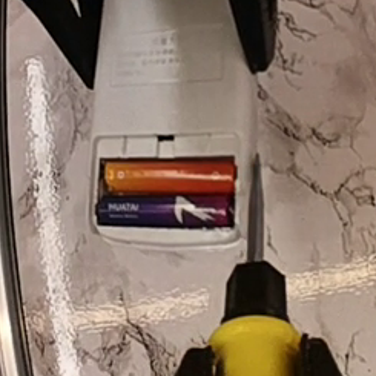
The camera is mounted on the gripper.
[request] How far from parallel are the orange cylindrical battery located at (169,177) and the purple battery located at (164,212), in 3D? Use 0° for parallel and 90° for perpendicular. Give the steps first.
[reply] Ends: right (235,179); left (103,175)
Axis, left to right (right, down, forward): [0.96, 0.02, -0.29]
Other ends: right (232,211); left (95,212)
Other axis, left to right: [0.96, -0.02, -0.27]
Result: 3°.
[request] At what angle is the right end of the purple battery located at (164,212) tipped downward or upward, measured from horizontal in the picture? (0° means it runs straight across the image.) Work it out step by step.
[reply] Ends: right (232,211); left (95,212)
Result: 0°.
